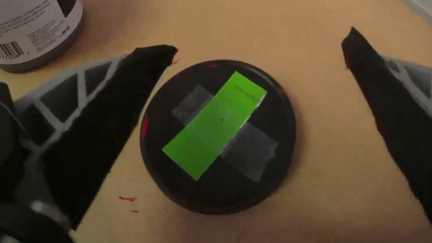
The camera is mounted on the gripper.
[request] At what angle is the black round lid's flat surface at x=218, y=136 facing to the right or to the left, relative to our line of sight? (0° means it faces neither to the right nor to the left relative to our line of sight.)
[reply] Left by 7°
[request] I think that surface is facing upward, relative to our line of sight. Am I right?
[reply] Yes
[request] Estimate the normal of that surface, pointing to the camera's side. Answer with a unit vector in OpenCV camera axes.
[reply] [-0.12, -0.41, -0.90]
